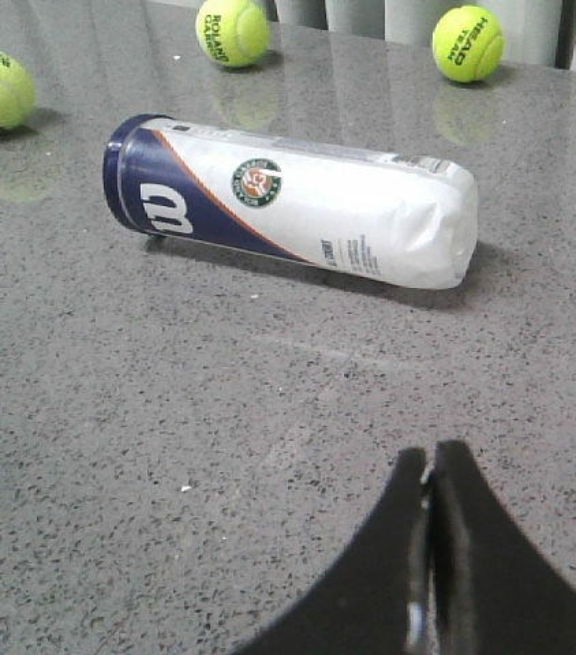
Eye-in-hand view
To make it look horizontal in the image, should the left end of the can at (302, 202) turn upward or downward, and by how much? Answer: turn it 10° down
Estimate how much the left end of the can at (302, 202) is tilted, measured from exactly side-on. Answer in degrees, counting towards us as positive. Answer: -28
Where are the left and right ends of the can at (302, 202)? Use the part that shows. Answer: (102, 168) and (478, 232)
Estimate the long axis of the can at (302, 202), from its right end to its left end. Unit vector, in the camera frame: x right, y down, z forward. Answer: (-0.88, -0.20, 0.43)
